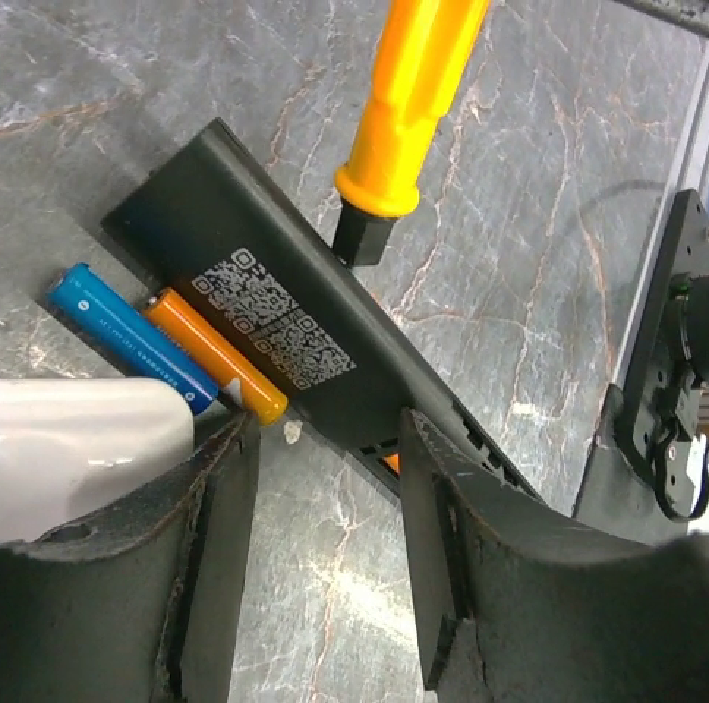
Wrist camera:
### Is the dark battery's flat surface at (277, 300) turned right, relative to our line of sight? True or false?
false

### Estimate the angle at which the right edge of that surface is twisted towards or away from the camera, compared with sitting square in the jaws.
towards by 12 deg

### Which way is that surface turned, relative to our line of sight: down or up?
down

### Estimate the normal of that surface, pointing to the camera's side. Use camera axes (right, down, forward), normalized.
[-0.17, 0.66, -0.73]

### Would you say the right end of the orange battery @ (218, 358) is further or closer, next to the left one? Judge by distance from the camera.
further

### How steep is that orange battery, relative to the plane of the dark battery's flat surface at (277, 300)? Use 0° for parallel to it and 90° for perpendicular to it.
2 deg

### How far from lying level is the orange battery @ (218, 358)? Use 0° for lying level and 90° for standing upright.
1 deg

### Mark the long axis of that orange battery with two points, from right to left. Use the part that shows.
(278, 417) and (156, 296)

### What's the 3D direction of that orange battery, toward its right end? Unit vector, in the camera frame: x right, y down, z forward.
[0.59, 0.68, 0.43]

